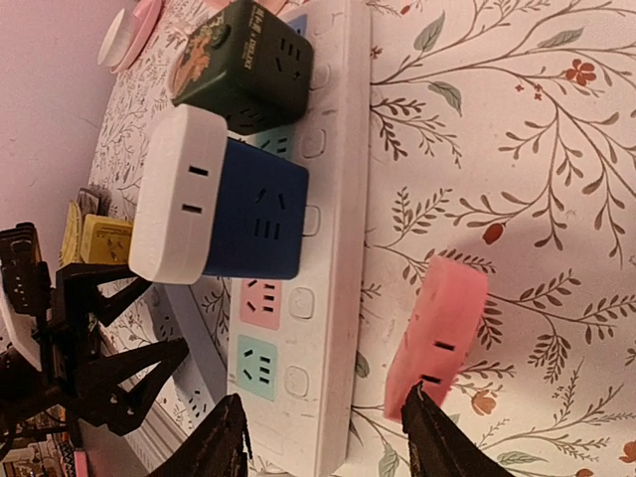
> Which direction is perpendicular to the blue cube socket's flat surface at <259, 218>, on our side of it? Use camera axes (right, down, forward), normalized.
[0.77, 0.05, -0.63]
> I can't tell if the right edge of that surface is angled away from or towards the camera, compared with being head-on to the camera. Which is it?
Away from the camera
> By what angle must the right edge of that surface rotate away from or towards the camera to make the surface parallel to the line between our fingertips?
Turn it towards the camera by 51 deg
